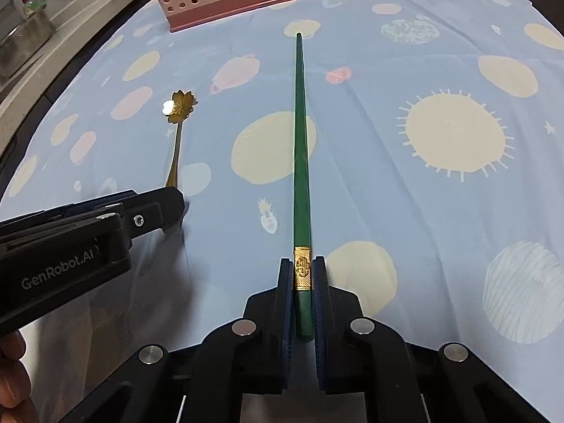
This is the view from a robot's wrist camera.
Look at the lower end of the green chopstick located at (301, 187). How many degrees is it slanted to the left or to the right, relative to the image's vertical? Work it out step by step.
Ends: lower (303, 341); upper (299, 33)
Result: To the right by 1°.
